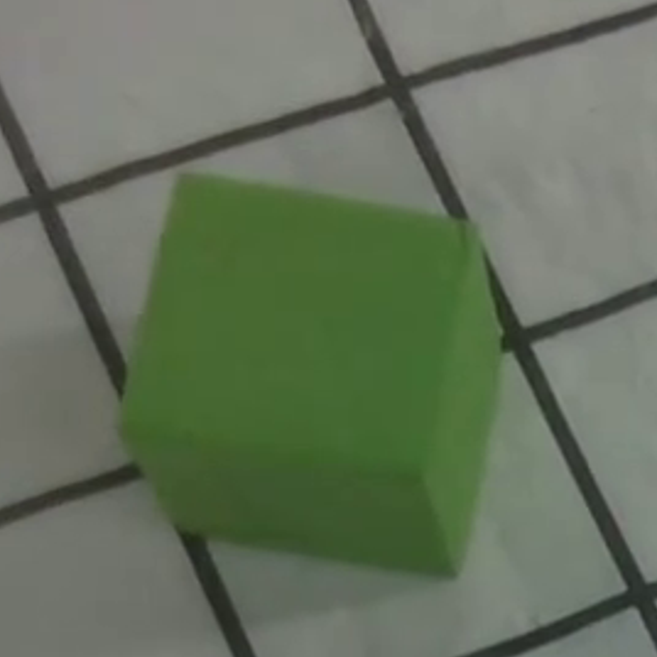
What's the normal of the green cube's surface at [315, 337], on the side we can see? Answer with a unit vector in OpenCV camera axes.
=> [-0.14, -0.43, -0.89]
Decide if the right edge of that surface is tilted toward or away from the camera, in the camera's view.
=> Toward the camera.
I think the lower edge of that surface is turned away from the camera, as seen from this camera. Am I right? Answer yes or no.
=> No.
